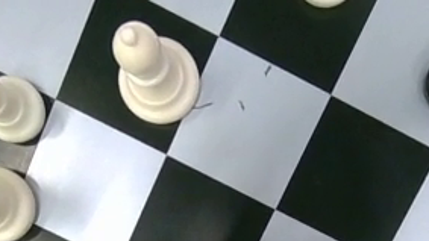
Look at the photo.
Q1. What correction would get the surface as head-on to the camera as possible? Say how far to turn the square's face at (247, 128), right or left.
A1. Turn it 2 degrees right

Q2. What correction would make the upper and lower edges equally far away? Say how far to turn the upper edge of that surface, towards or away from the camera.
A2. Turn it 9 degrees towards the camera

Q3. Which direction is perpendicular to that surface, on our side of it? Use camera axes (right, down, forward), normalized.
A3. (-0.09, -0.17, -0.98)

